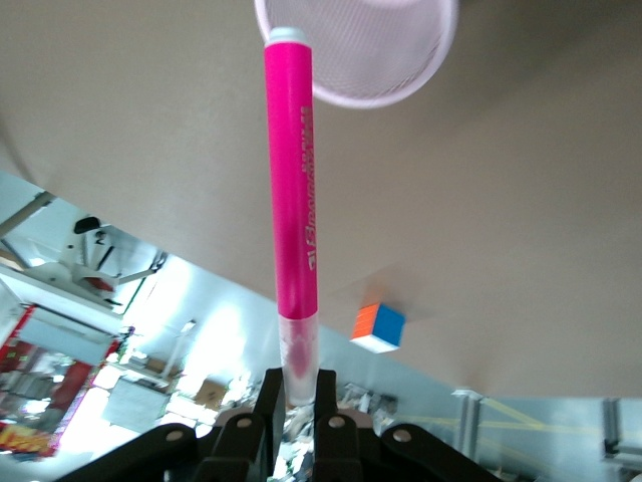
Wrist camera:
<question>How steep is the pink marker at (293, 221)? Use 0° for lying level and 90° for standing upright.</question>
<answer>35°</answer>
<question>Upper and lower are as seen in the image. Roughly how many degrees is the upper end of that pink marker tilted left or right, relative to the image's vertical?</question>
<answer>2° left</answer>
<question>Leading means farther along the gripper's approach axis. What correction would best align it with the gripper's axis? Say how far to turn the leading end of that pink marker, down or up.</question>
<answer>Turn it 72° up</answer>
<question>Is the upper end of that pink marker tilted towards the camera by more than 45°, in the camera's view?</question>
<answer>Nope</answer>
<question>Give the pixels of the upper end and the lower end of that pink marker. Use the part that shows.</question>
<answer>(287, 27) and (300, 404)</answer>
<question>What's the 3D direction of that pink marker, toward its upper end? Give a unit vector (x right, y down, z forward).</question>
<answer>x=-0.01, y=-0.92, z=-0.38</answer>
